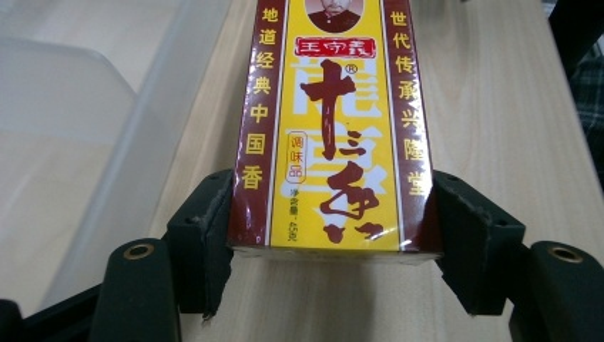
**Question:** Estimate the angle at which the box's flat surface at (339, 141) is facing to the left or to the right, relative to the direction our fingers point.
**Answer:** left by 2°

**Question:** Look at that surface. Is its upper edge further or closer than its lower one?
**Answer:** further

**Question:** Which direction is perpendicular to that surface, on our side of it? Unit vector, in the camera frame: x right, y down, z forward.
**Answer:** x=-0.02, y=-0.36, z=-0.93

